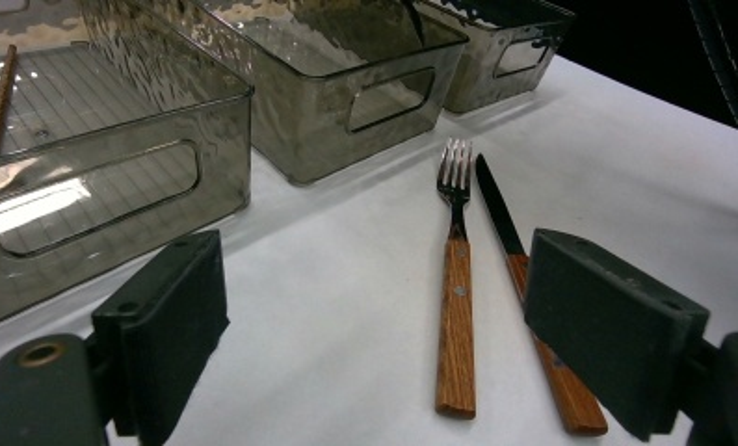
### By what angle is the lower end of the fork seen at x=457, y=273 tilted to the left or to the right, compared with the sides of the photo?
0 degrees.

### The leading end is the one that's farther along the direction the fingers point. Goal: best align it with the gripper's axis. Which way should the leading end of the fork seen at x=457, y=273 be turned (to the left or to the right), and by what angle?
Turn it 13 degrees left.

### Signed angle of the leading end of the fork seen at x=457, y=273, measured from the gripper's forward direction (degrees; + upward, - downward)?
23

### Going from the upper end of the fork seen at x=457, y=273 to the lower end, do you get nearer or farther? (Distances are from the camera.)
Nearer.

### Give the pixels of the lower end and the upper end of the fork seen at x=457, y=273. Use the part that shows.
x=457, y=416 and x=455, y=139

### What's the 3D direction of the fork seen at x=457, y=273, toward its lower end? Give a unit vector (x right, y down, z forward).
(-0.16, 0.64, -0.76)

